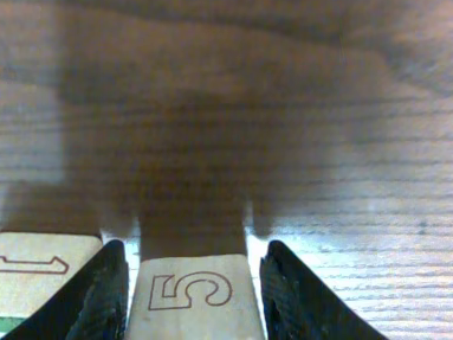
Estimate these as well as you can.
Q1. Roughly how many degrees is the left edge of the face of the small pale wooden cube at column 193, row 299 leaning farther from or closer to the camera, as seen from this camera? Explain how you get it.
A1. Normal (right, down, forward): (-0.02, -0.92, -0.39)
Result: Farther by 4°.

